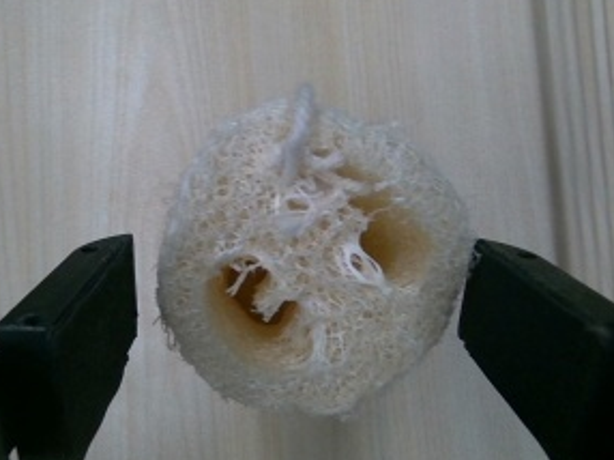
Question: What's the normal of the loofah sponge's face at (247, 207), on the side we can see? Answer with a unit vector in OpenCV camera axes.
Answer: (0.14, 0.14, -0.98)

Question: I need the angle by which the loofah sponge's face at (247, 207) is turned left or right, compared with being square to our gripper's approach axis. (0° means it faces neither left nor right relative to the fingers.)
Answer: right by 1°

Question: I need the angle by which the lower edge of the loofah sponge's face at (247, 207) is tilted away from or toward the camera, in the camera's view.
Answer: away by 5°

